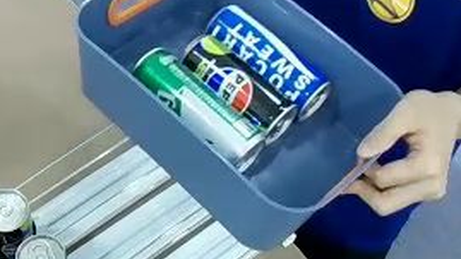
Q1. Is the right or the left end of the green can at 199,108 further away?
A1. left

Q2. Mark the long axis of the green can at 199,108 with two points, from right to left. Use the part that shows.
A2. 255,159 and 142,57

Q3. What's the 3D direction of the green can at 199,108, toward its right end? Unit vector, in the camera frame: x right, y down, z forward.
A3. x=0.70, y=0.64, z=-0.32

